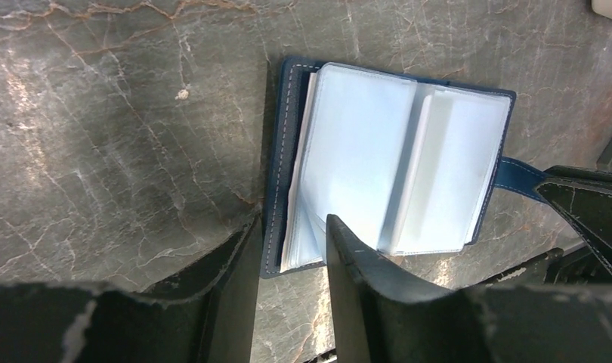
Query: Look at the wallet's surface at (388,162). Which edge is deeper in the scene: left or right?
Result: Right
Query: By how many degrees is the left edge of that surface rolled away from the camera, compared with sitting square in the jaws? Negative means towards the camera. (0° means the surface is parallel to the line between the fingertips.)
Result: -22
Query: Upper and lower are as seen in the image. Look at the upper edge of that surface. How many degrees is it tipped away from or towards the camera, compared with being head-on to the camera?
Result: 19° towards
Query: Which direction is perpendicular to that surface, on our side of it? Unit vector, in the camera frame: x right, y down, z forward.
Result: (0.39, 0.30, -0.87)
